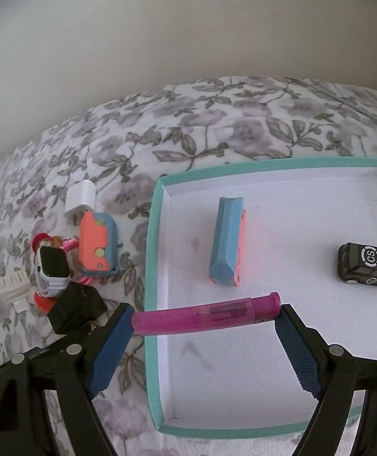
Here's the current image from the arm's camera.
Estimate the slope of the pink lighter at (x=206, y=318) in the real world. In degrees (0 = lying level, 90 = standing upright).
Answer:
3 deg.
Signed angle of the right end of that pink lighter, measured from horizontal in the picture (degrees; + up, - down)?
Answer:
8
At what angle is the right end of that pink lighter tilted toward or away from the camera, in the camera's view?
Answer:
9 deg toward.
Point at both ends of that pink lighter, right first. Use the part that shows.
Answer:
(x=281, y=304) and (x=132, y=326)
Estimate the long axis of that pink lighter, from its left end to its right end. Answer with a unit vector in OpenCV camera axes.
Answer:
[0.97, -0.19, -0.14]
